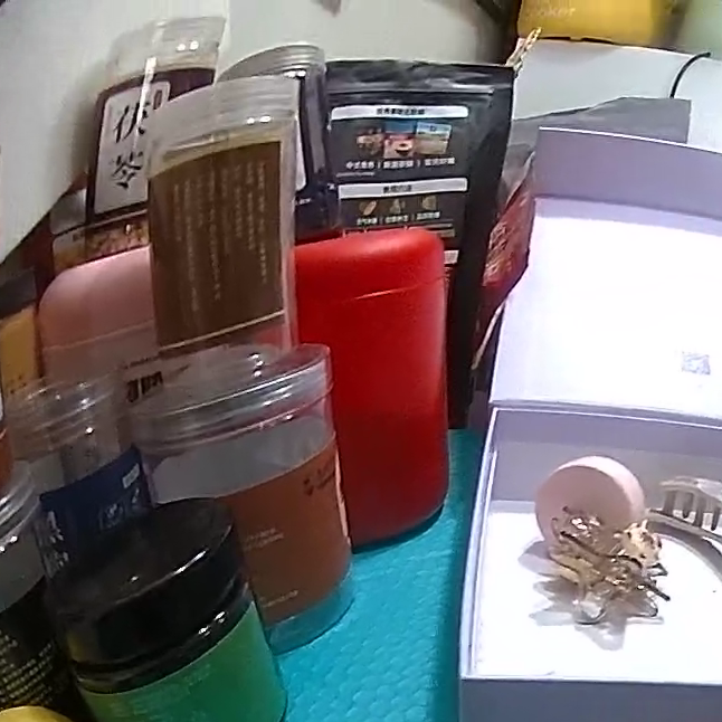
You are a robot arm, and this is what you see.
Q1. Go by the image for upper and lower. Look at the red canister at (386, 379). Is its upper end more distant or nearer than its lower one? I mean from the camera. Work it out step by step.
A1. Ends: upper (370, 227); lower (412, 531)
Axis, lower to upper (right, down, forward): x=-0.19, y=-0.96, z=-0.22
Result: Nearer

